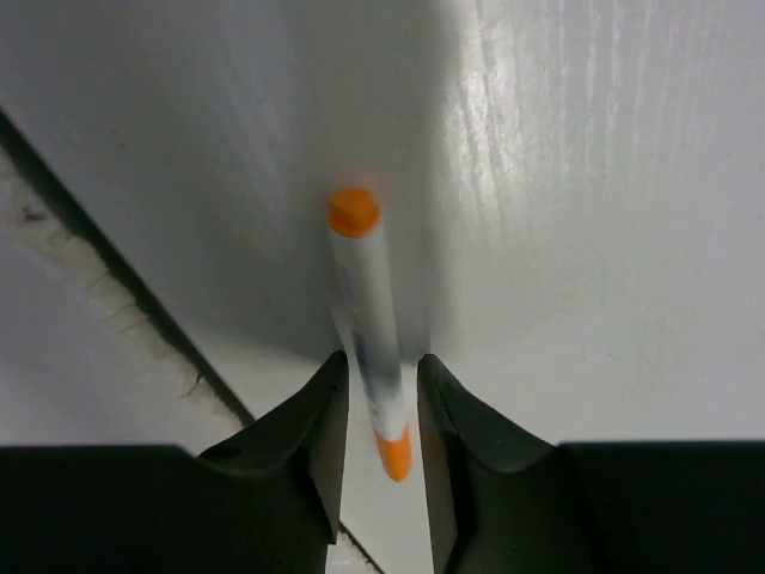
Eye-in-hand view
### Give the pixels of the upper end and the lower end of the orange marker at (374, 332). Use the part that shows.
(350, 188) and (399, 481)

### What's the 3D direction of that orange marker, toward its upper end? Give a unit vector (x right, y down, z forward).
x=-0.11, y=-0.77, z=-0.63

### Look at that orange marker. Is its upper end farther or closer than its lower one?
Closer.

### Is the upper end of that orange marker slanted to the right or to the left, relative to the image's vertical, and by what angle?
To the left by 10°.

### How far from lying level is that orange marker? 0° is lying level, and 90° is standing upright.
1°.

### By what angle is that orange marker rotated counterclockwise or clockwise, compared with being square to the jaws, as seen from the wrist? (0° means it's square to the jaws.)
Counterclockwise by 6°.

